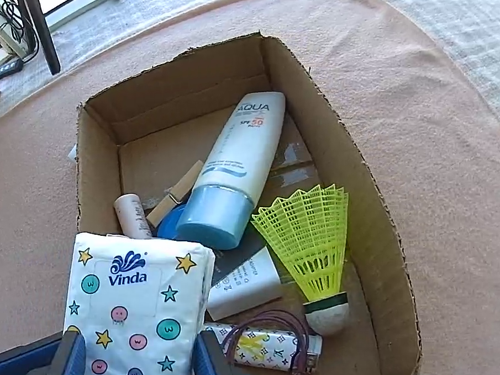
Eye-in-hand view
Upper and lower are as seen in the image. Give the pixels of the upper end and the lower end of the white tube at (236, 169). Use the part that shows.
(266, 86) and (204, 251)
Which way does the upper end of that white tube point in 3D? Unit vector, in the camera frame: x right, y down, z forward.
x=0.27, y=-0.76, z=0.59
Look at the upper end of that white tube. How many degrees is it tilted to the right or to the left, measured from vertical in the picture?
21 degrees right.
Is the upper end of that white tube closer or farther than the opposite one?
Farther.
